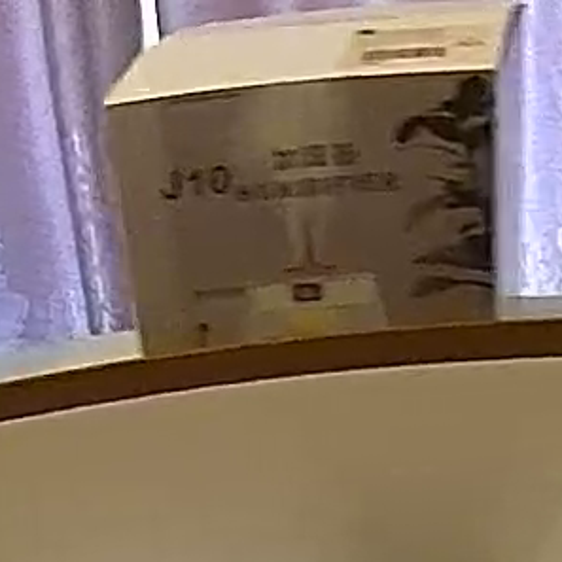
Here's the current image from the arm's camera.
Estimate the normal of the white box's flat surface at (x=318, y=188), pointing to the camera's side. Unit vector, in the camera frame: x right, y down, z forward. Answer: x=-0.19, y=0.37, z=-0.91
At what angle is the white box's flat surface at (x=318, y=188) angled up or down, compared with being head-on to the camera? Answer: down by 18°
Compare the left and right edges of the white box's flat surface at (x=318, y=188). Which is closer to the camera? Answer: the right edge
